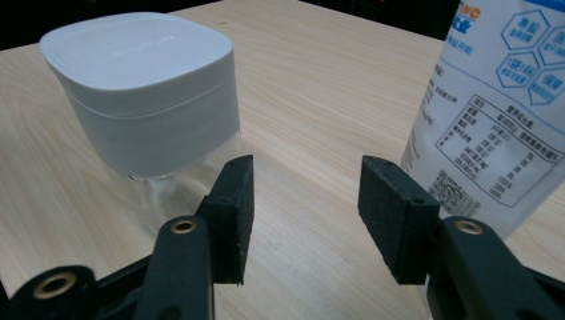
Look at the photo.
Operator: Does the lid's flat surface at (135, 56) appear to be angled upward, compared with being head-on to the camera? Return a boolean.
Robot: True
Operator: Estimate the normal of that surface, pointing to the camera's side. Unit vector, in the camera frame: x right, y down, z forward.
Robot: [0.05, -0.72, -0.70]
